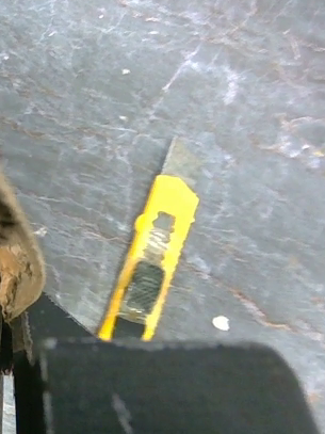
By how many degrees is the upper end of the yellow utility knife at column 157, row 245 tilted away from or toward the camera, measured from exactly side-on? away from the camera by 15 degrees
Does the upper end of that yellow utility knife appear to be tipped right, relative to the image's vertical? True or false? true
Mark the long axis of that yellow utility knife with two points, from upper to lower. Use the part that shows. column 191, row 142 and column 122, row 348
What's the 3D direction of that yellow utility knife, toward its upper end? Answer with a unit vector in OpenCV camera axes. [0.29, -0.91, 0.31]
